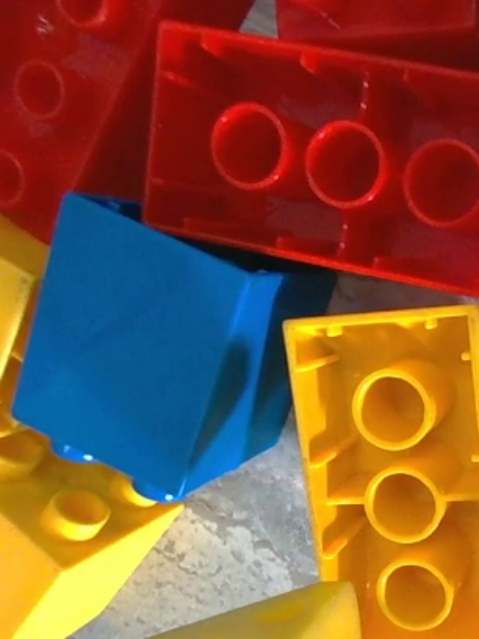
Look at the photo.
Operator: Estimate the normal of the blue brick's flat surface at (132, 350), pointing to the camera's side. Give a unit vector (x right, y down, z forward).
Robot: (-0.47, 0.06, -0.88)
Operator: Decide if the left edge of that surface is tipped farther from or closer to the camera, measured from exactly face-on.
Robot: farther
